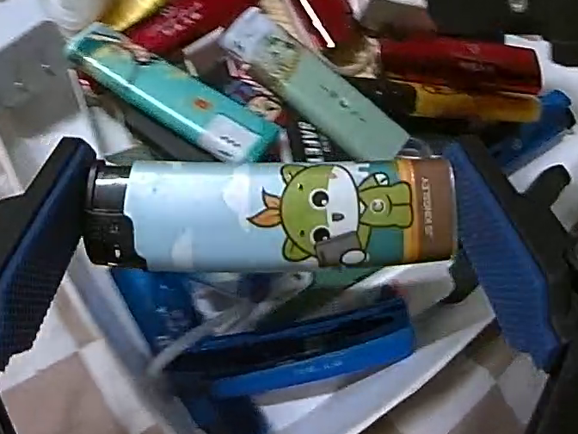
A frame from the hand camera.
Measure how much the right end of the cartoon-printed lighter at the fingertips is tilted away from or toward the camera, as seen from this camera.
away by 1°

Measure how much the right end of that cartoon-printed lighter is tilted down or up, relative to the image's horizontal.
up by 1°

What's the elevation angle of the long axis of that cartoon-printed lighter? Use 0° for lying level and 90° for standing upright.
6°

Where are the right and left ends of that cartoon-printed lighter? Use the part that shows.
[455, 207] and [84, 213]

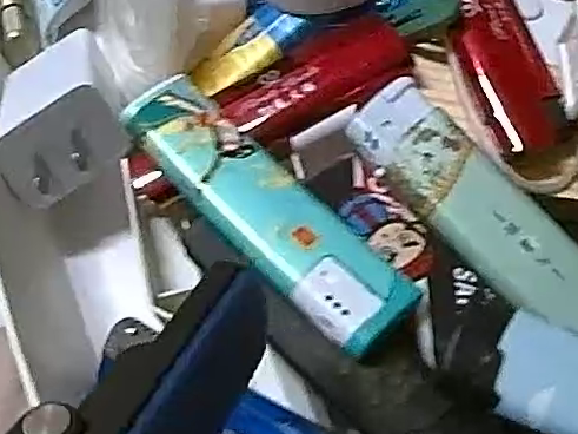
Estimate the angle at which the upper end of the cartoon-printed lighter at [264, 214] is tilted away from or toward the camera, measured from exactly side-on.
away by 25°

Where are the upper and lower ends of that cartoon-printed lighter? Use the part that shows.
[146, 86] and [391, 333]

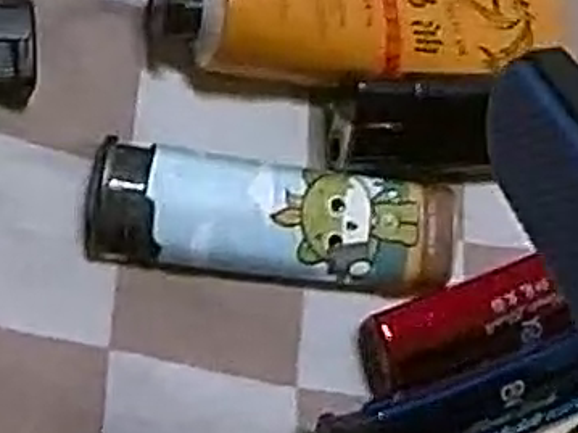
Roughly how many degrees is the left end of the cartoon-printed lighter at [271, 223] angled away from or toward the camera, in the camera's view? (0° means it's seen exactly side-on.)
toward by 22°

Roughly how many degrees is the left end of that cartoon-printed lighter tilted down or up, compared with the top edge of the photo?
up by 7°

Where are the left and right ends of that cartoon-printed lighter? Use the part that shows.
[87, 193] and [456, 242]

